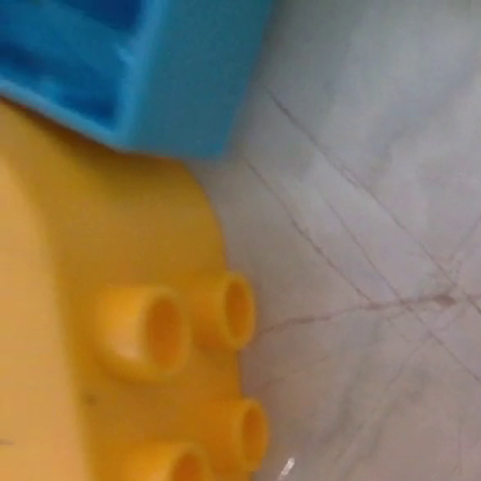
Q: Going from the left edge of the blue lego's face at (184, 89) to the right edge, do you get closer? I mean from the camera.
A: nope
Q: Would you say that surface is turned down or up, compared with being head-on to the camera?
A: down
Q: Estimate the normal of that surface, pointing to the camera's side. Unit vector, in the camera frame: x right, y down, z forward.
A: (0.81, 0.49, -0.34)
